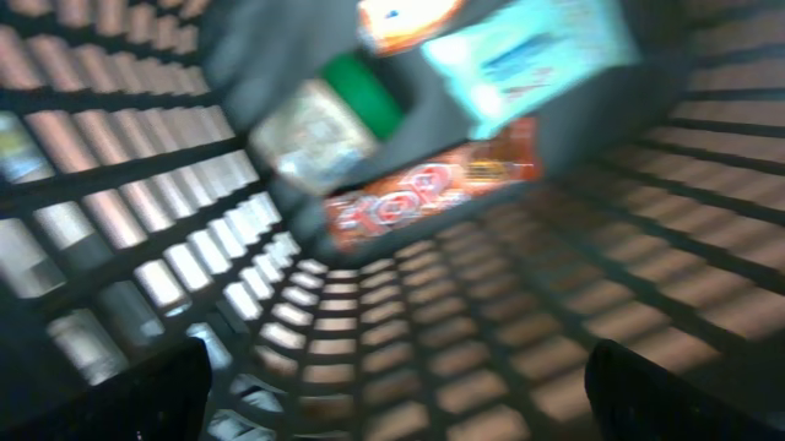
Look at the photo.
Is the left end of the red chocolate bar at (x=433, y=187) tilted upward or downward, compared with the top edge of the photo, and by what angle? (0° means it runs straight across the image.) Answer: down by 22 degrees
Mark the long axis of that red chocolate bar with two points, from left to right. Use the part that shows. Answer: (x=329, y=228) and (x=543, y=143)
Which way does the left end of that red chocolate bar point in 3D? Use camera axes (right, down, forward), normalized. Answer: x=-0.93, y=0.37, z=0.02
